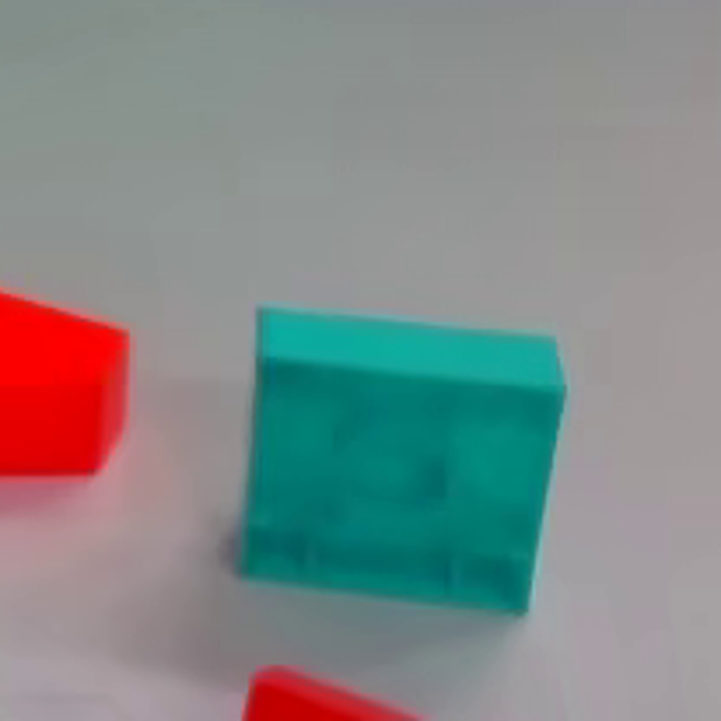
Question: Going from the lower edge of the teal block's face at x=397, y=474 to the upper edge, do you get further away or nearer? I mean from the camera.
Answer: nearer

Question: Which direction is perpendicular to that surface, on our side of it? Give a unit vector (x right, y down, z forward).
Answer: [0.01, 0.61, -0.79]

